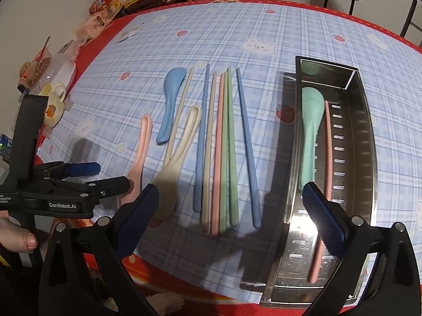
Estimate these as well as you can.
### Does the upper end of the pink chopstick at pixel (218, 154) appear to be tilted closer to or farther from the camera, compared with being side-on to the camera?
farther from the camera

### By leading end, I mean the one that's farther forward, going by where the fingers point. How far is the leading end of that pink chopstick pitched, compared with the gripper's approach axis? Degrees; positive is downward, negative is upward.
-47

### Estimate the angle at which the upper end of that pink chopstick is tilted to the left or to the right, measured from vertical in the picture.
to the right by 3 degrees

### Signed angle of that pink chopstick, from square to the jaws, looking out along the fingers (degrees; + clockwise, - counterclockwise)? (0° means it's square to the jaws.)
2

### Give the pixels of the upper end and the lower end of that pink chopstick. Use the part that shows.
(222, 73) and (214, 235)

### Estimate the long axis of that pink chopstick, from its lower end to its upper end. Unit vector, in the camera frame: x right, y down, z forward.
x=0.06, y=-0.94, z=0.34

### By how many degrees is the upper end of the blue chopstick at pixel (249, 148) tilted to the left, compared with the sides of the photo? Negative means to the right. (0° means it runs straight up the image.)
7

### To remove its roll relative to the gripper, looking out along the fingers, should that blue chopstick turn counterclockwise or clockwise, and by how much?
turn it clockwise by 6 degrees

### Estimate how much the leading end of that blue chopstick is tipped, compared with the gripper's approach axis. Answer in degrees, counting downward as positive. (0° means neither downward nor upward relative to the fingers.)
-47

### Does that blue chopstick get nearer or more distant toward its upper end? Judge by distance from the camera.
more distant

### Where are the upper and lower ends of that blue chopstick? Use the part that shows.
(237, 67) and (257, 228)

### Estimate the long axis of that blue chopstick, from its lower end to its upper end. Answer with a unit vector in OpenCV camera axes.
x=-0.03, y=-0.93, z=0.36

